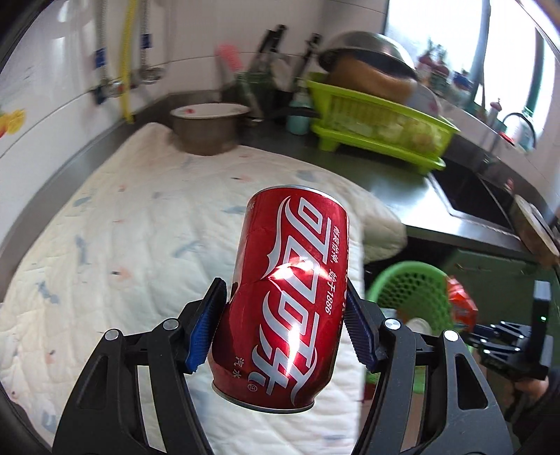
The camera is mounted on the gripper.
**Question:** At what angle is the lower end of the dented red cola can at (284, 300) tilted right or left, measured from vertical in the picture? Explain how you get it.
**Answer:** Ends: lower (264, 411); upper (301, 186)
Result: Left by 9 degrees

